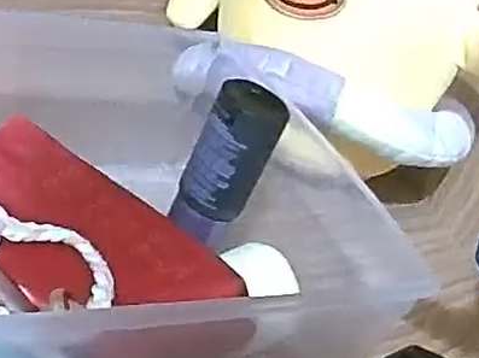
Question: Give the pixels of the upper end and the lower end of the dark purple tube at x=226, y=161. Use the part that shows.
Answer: x=262, y=87 and x=189, y=235

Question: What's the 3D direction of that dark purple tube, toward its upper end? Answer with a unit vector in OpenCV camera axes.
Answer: (0.43, -0.79, -0.45)

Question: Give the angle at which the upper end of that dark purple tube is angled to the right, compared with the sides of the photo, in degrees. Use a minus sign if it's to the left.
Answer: 26

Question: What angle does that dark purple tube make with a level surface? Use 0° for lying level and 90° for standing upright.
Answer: 87 degrees

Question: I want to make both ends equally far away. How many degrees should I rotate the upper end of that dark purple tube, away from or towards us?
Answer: Turn it away from us by 26 degrees

